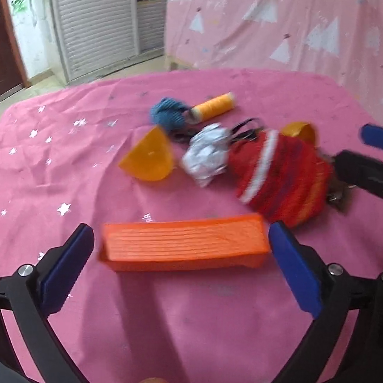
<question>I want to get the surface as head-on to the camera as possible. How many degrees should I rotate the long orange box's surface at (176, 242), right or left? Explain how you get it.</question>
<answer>Normal (right, down, forward): x=-0.04, y=-0.46, z=-0.89
Result: turn it 6° right</answer>
